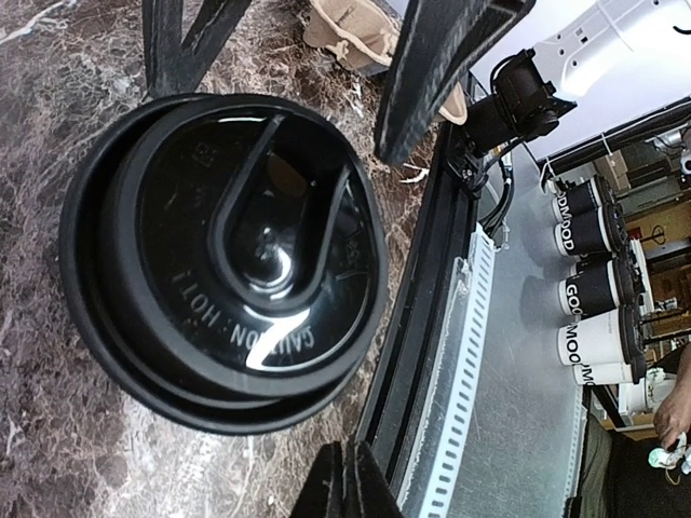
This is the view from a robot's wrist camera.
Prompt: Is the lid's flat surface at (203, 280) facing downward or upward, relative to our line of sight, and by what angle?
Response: 14 deg upward.

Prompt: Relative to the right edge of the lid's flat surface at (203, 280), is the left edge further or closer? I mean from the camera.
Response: Closer.

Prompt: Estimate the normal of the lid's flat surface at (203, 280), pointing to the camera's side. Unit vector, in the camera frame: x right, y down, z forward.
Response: [0.67, -0.27, -0.69]

